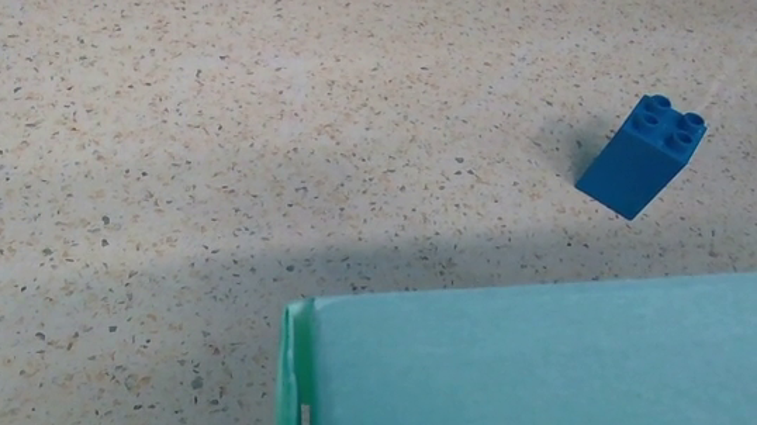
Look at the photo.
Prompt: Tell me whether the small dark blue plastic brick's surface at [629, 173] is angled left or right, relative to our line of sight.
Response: left

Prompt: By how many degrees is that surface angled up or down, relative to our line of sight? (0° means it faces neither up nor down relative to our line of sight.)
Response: 31 degrees down

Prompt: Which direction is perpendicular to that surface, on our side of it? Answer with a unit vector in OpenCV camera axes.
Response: [-0.53, 0.55, -0.64]

